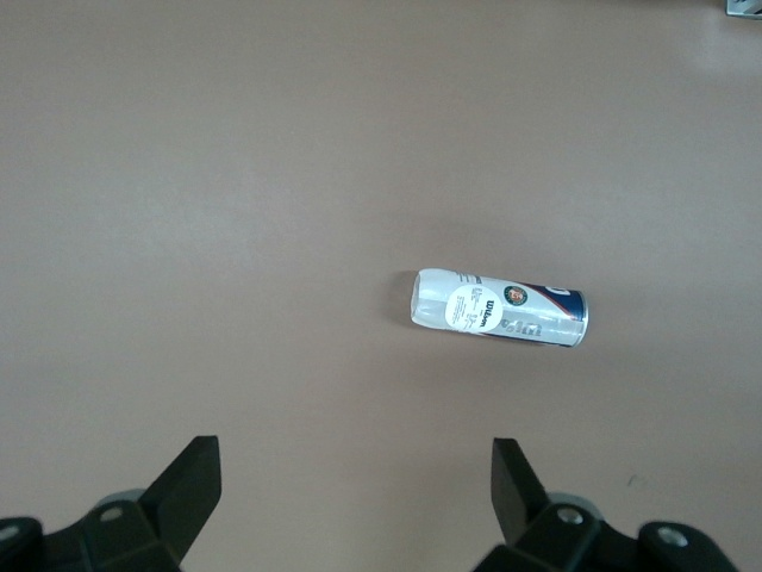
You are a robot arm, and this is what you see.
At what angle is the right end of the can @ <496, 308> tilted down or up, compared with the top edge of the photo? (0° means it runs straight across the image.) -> 10° down
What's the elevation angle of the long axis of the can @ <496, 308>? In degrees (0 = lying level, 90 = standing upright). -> 0°
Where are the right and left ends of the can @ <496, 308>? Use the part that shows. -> <587, 323> and <412, 294>
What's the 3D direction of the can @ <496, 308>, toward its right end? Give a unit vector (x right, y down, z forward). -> [0.98, 0.17, 0.06]
